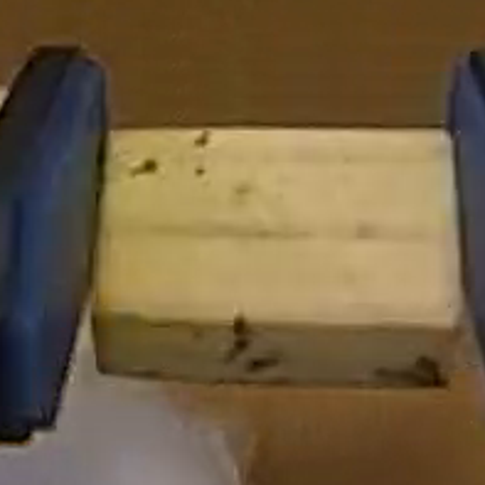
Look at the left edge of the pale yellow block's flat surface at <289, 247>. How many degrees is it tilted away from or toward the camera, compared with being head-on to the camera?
1° away from the camera
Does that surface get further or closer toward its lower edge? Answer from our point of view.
Closer
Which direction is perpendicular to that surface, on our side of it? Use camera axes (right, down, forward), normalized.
x=-0.03, y=-0.55, z=-0.83
